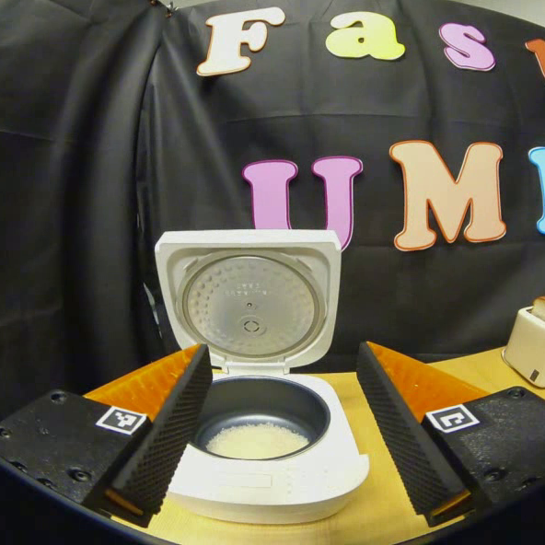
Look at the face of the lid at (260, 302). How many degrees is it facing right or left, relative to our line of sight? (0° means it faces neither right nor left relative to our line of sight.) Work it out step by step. Normal (right, down, forward): [-0.03, 0.39, -0.92]
Result: Left by 5 degrees.
